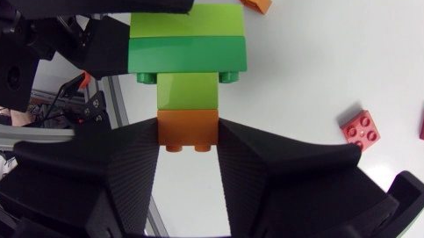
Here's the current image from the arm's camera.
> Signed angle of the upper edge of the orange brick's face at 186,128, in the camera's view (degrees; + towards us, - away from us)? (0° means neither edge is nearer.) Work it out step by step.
Normal (right, down, forward): [0.07, 0.22, -0.97]
Result: 15
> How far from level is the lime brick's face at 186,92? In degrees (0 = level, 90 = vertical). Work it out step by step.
Normal (right, down, forward): [0.08, 0.14, -0.99]
Up: [-0.49, 0.05, -0.87]
Result: 35 degrees
